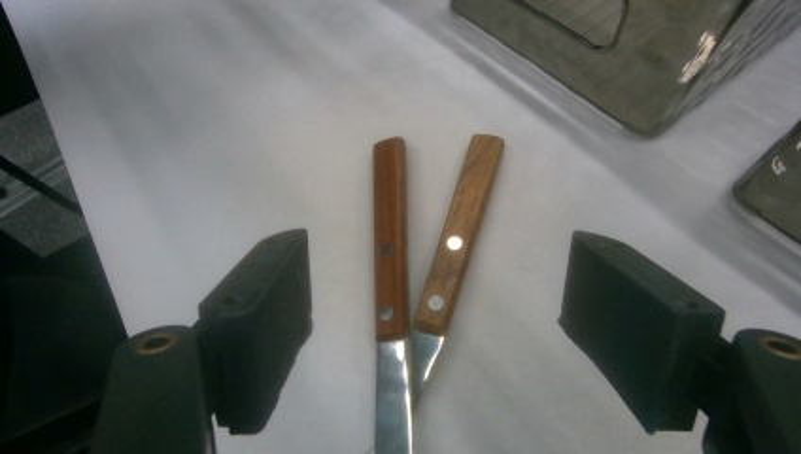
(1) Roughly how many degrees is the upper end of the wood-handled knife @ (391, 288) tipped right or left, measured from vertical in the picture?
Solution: Left by 2 degrees
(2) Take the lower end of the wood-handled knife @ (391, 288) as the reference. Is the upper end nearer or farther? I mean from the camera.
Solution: Farther
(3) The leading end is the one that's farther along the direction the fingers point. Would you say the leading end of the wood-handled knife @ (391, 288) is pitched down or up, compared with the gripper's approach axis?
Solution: Up
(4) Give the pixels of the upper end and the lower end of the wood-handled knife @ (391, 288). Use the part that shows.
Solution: (386, 139) and (396, 453)
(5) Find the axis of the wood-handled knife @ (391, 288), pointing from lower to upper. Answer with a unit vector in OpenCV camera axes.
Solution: x=-0.04, y=-0.88, z=0.47
